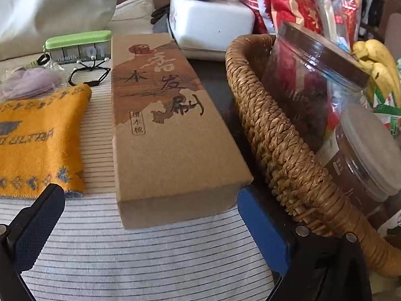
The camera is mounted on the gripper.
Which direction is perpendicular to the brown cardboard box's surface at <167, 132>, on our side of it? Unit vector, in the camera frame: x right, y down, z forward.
(0.19, -0.61, -0.77)
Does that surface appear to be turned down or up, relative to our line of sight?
Up
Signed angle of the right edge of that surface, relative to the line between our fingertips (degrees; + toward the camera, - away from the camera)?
0
